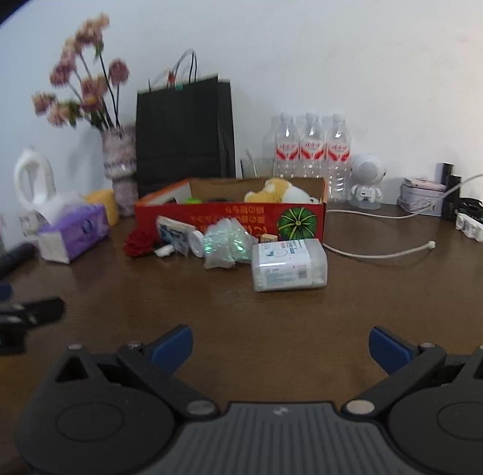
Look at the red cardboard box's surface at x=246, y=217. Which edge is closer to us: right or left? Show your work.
Normal (right, down, forward): (-0.25, 0.39, -0.89)
Result: Right
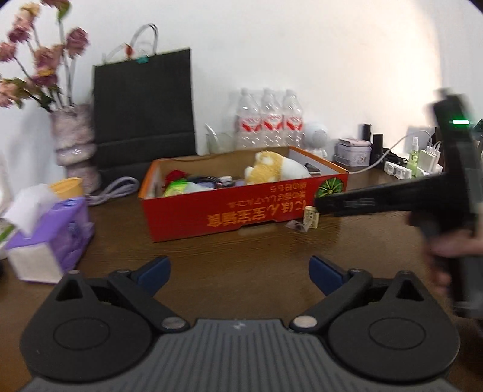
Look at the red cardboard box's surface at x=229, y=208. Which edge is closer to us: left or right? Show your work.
Normal (right, down, forward): (0.25, 0.42, -0.87)
Result: Left
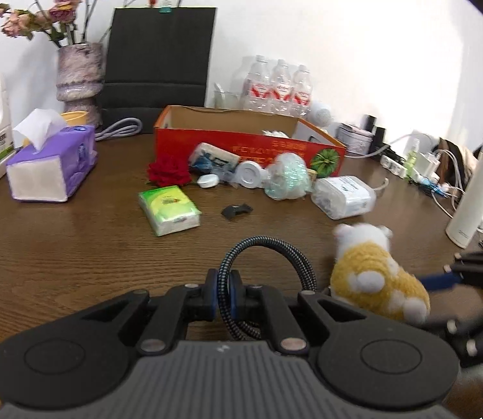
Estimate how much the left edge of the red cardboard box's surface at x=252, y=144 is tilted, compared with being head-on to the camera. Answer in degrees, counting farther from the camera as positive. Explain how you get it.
Normal (right, down, forward): (0.19, 0.56, -0.80)
Result: -14
